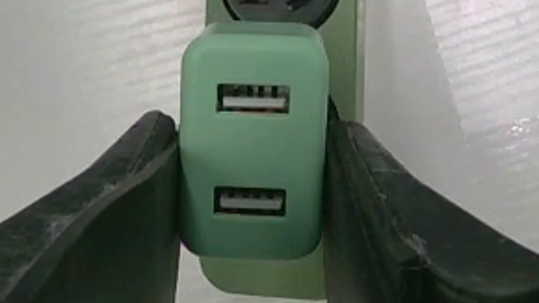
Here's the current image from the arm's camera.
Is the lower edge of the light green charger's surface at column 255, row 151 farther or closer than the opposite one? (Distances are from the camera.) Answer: Farther
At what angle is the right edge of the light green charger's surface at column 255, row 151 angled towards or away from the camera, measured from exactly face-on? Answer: Towards by 2 degrees
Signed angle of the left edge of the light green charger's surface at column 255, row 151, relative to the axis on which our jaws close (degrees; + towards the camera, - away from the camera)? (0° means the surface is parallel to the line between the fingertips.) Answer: -1
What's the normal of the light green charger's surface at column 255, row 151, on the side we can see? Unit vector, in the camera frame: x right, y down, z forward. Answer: (-0.02, 0.21, -0.98)
